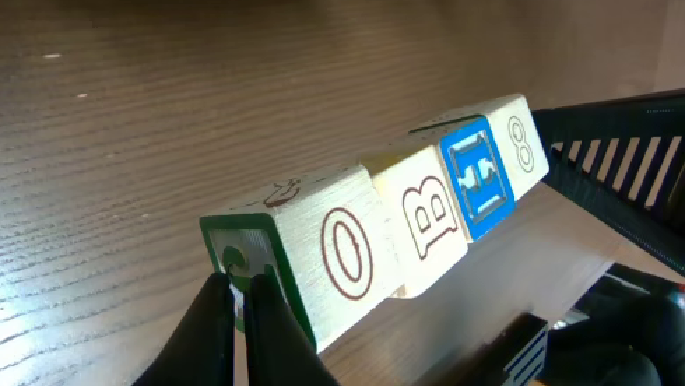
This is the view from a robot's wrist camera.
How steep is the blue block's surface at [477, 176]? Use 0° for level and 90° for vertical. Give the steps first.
Normal (right, down, forward): (0.69, -0.08, -0.72)
Up: (0.75, 0.25, -0.61)
Result: 20°

